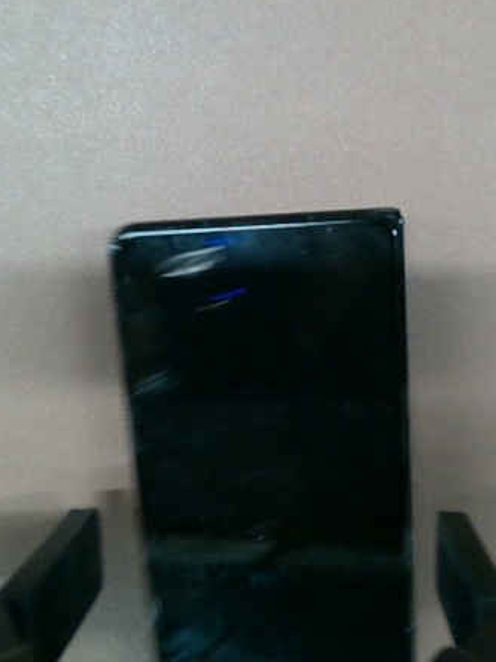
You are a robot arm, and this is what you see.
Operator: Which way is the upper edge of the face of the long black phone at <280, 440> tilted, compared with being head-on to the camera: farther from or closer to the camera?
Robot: closer
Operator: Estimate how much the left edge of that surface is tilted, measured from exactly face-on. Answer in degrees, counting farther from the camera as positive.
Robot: 4
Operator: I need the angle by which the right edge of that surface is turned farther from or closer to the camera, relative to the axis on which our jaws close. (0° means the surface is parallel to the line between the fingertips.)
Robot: 2° closer
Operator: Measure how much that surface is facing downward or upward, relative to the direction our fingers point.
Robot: 3° down
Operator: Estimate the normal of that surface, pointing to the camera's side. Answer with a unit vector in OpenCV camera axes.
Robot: [-0.12, 0.19, -0.97]
